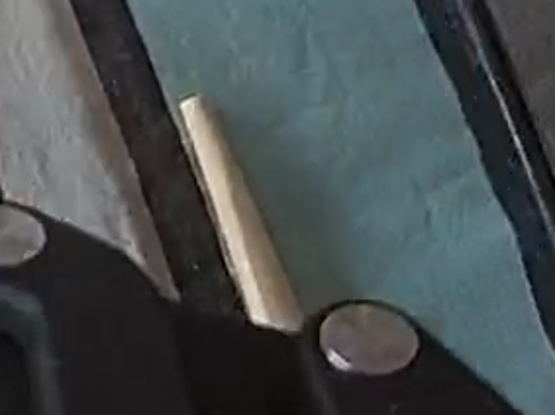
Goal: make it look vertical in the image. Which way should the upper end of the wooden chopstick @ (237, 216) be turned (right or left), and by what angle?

turn it right by 22 degrees

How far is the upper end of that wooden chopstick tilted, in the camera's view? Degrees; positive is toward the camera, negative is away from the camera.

-4

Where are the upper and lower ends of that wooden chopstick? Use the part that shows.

(188, 95) and (284, 336)

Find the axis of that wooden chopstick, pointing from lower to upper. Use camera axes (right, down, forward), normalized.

(-0.40, -0.92, 0.05)

